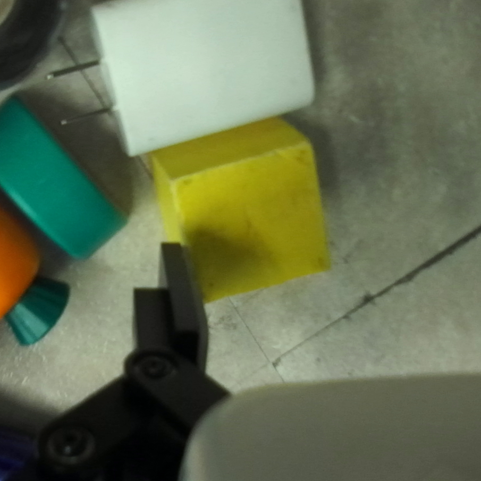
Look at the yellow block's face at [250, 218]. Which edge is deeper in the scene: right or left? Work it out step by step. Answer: Normal (right, down, forward): x=0.31, y=0.26, z=-0.92
Result: The right edge.
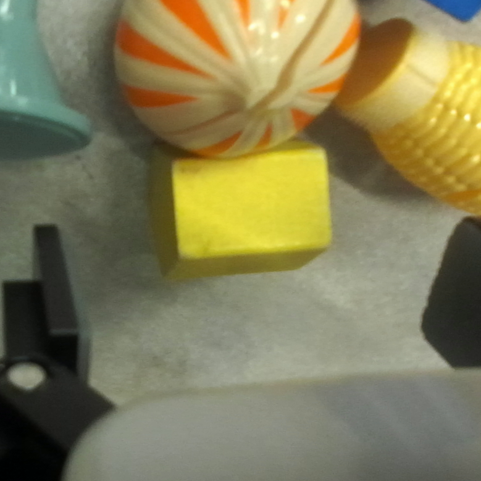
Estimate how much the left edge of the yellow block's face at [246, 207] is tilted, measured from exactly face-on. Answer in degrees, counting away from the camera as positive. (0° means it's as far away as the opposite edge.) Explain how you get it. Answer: Normal (right, down, forward): x=0.28, y=0.01, z=-0.96
Result: -17
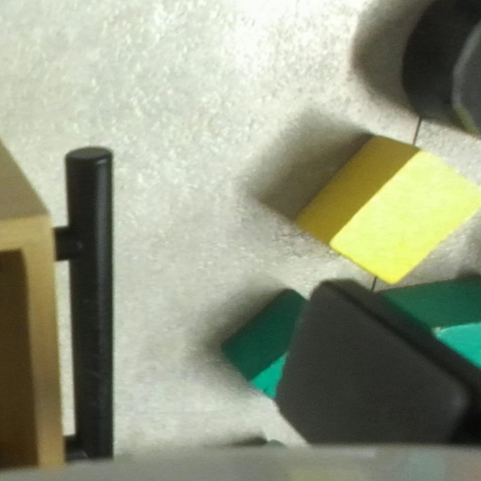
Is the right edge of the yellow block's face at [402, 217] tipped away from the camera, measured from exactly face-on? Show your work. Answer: Normal (right, down, forward): x=0.39, y=0.38, z=-0.84
Result: Yes.
